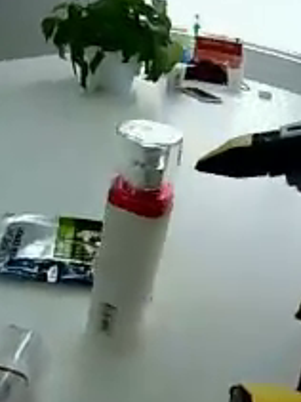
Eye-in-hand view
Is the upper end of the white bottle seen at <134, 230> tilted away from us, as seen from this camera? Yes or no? no
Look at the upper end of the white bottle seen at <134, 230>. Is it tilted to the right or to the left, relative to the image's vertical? right
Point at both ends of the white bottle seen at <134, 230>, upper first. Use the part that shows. <151, 121> and <110, 337>
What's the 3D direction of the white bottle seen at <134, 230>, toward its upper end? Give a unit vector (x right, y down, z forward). (0.17, -0.91, -0.37)
